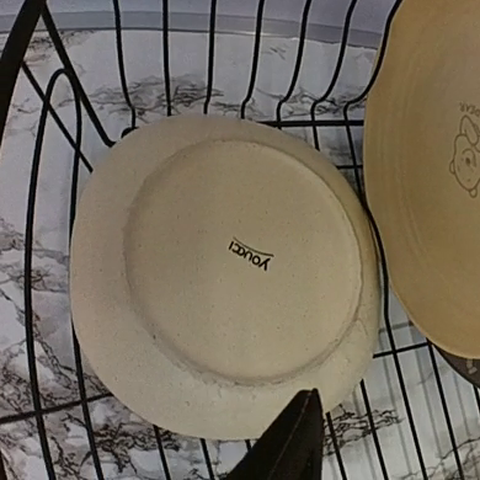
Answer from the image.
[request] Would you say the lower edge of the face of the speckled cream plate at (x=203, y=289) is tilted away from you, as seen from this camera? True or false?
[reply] false
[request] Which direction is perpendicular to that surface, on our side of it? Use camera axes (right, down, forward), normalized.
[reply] [0.16, -0.25, -0.95]
